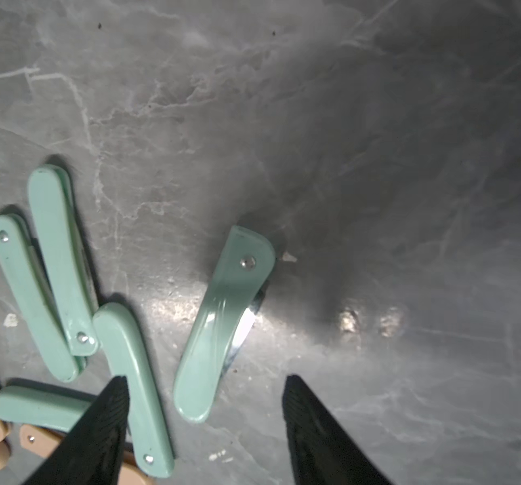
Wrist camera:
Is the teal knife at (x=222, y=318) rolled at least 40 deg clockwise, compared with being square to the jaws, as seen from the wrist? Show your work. Ends: upper (x=256, y=232); lower (x=183, y=418)
Axis, lower to upper (right, down, forward): [0.38, -0.91, -0.18]
Fingers: [-0.19, -0.46, 0.86]
Result: no
